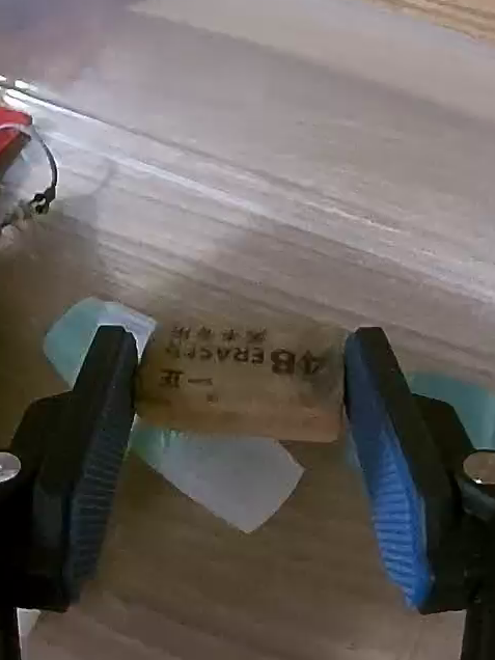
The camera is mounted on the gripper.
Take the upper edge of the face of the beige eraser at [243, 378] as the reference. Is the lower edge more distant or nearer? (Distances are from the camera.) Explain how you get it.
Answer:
Normal (right, down, forward): (0.12, -0.38, -0.92)
Result: nearer
